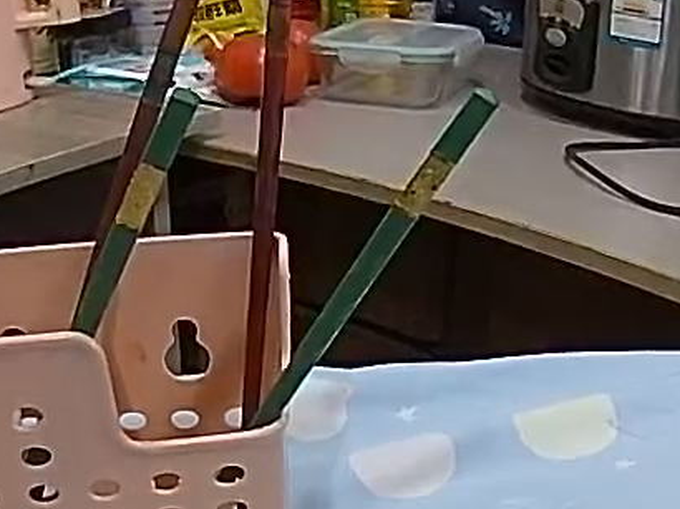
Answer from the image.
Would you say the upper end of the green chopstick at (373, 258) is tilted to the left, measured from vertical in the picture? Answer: Nope.
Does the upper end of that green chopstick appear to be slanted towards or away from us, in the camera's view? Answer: Towards us.
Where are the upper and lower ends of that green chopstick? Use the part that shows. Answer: (489, 92) and (260, 428)
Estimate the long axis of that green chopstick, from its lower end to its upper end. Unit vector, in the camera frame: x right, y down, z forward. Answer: x=0.49, y=-0.76, z=-0.43
